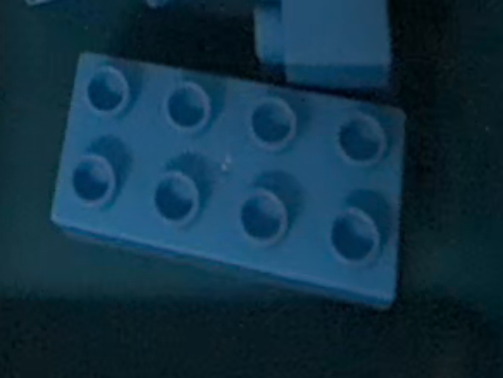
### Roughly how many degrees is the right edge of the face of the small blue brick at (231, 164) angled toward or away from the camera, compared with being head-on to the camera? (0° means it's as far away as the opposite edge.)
toward the camera by 4°

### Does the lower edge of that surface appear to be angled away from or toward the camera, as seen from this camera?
toward the camera

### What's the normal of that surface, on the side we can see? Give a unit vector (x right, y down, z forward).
x=-0.06, y=-0.19, z=-0.98

